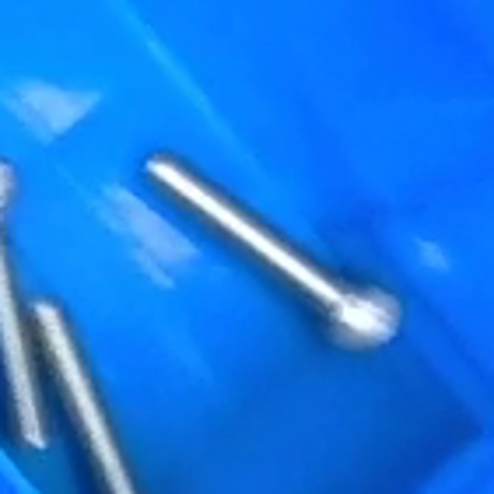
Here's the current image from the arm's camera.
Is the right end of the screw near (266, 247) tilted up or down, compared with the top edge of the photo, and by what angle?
down by 37 degrees

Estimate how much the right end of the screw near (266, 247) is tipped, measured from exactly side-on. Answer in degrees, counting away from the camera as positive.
11

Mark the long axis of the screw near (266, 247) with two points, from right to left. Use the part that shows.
(389, 339) and (149, 158)

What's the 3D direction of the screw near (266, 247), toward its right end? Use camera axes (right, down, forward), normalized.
(0.77, 0.62, 0.18)

